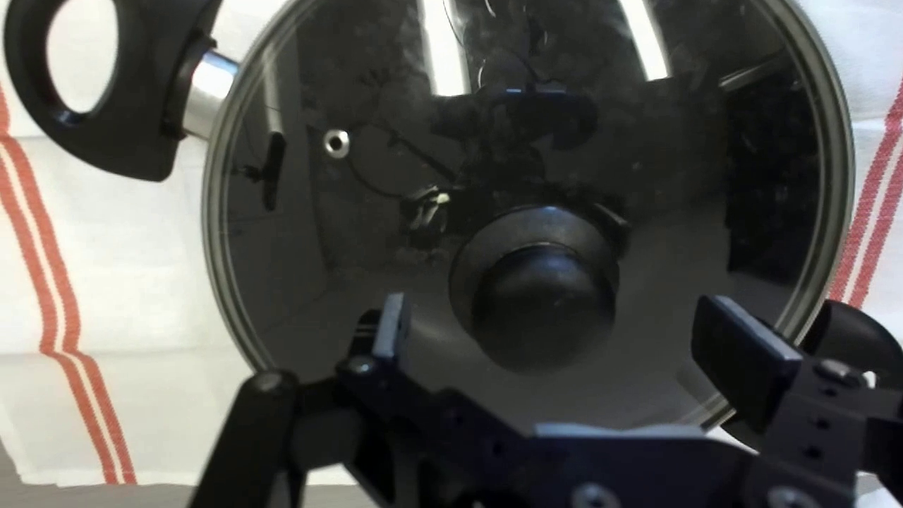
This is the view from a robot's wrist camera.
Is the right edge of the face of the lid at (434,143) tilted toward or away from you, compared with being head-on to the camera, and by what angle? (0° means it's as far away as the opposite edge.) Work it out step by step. Normal (right, down, forward): x=0.00, y=0.31, z=-0.95
Result: 2 degrees toward.
